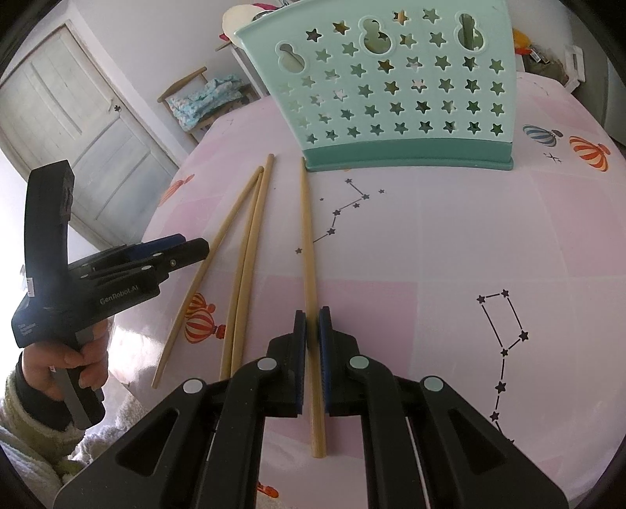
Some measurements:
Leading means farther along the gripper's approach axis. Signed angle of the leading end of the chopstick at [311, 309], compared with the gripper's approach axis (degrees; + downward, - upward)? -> -40
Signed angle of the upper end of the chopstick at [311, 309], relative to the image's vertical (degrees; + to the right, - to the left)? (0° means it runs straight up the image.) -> -3
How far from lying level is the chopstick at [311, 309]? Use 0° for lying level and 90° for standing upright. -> 0°
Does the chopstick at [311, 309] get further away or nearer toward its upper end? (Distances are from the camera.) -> further away
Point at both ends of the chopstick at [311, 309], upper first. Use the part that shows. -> [303, 157] and [319, 458]
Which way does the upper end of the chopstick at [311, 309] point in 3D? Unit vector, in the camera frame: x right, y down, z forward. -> [-0.05, -0.80, 0.59]
